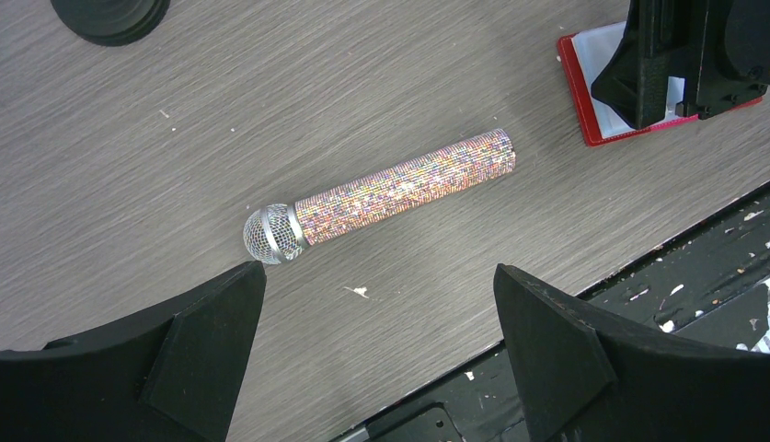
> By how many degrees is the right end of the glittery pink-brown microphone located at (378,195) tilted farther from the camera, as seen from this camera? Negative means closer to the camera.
2
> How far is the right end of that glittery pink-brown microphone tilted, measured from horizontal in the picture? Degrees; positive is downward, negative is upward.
-21
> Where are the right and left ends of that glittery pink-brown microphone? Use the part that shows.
(512,145) and (246,246)
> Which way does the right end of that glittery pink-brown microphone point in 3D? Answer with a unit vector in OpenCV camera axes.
x=0.93, y=-0.35, z=0.02
